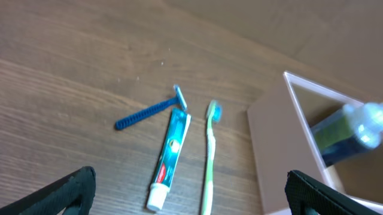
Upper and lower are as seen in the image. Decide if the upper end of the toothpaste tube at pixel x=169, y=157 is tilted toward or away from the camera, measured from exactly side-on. away
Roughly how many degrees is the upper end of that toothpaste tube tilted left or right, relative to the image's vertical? 17° right
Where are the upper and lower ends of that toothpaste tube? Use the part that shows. x=183, y=110 and x=153, y=210
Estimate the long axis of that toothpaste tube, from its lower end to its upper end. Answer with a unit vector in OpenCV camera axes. [0.17, -0.66, 0.73]
